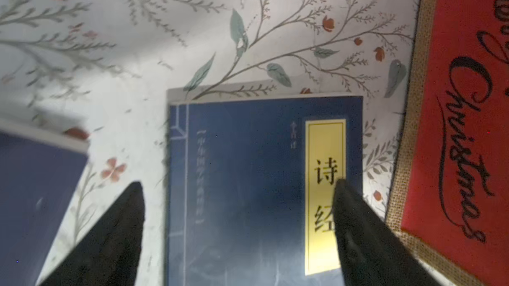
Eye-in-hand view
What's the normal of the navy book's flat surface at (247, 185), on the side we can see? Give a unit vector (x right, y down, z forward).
[0.39, 0.31, -0.86]
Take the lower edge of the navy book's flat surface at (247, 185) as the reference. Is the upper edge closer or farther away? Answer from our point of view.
closer
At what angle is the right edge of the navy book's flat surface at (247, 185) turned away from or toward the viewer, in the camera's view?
away from the viewer by 24 degrees
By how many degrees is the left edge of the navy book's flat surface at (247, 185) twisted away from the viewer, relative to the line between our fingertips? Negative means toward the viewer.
-20
